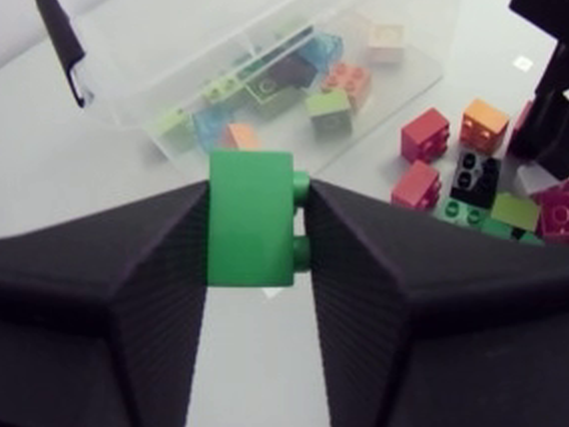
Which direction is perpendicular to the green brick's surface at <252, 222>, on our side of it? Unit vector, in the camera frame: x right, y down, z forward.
[0.10, 0.00, -1.00]
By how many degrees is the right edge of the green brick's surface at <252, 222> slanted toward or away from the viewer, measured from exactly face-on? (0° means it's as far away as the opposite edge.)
away by 2°
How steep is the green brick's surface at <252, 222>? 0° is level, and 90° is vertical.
32°
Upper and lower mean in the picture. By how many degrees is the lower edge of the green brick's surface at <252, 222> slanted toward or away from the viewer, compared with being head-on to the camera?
away by 1°
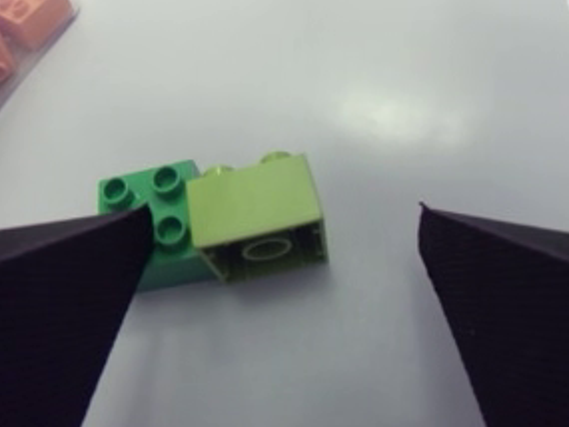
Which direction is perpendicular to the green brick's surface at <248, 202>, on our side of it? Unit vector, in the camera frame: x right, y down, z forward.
[-0.16, -0.40, -0.90]
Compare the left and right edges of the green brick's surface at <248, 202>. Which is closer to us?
right
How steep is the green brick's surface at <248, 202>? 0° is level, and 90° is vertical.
2°
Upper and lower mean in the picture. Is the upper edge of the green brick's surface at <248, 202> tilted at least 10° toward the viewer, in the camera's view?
no
